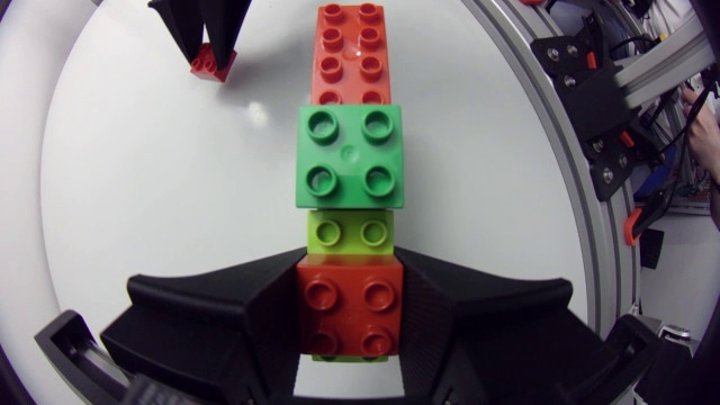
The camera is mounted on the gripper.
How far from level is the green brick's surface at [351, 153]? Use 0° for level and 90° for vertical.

2°

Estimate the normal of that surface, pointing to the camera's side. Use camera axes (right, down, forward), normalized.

x=0.02, y=-0.05, z=-1.00

